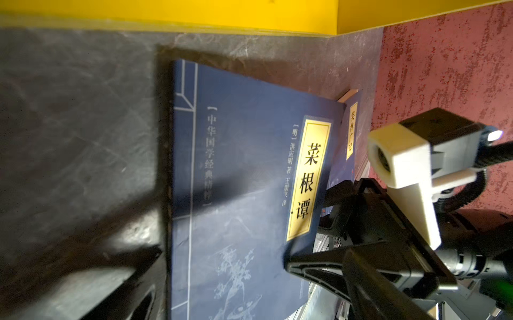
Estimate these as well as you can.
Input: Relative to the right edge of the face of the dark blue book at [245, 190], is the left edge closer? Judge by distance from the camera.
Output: Yep.
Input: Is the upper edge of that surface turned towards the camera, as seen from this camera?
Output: Yep.
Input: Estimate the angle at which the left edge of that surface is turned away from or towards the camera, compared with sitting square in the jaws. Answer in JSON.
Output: {"direction": "towards", "degrees": 36}
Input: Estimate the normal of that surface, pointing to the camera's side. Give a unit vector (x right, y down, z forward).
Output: x=0.61, y=0.21, z=-0.76
